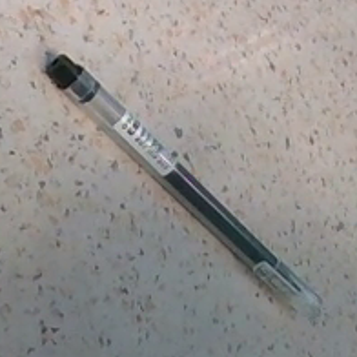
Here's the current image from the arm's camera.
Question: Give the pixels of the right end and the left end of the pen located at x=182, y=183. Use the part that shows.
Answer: x=317, y=316 and x=52, y=56

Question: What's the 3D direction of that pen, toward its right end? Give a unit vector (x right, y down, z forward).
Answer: (0.59, 0.60, 0.55)

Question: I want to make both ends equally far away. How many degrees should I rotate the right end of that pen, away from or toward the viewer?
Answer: turn it toward the viewer by 36°

